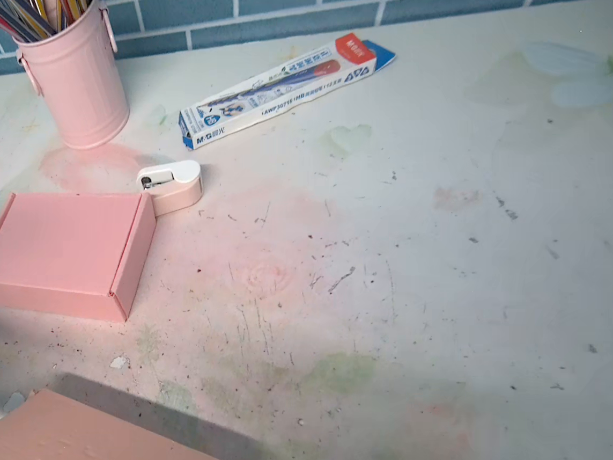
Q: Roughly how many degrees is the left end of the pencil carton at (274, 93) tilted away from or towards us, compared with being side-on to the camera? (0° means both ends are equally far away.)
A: 21° towards us
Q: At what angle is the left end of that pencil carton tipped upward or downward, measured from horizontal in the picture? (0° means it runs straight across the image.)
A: 25° downward
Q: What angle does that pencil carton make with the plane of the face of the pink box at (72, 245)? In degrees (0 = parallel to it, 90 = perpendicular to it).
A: 1°
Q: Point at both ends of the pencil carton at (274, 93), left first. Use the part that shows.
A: (181, 135) and (394, 38)
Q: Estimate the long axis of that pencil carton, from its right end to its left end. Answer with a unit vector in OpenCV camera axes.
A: (-0.89, 0.31, -0.34)
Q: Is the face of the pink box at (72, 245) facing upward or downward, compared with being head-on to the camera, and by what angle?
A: 40° upward
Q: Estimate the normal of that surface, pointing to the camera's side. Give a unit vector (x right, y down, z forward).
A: (0.10, -0.63, -0.77)
